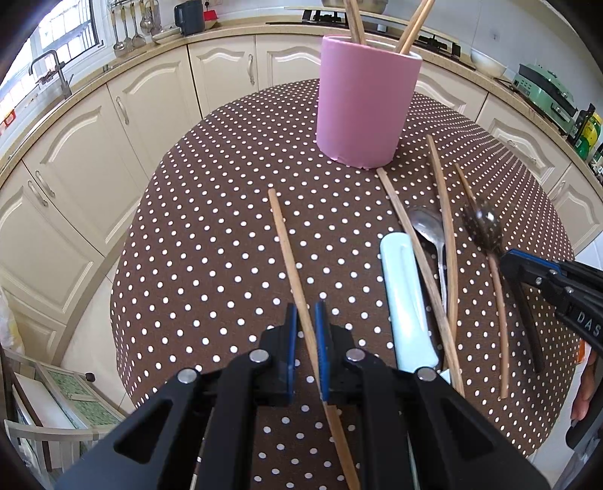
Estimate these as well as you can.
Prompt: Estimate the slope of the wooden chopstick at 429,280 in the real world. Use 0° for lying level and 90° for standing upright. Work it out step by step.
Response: Ends: upper 378,168; lower 459,398
Axis, lower to upper (right, down, forward): [-0.11, -0.82, 0.57]
Up: [0.02, -0.53, -0.85]
Result: 3°

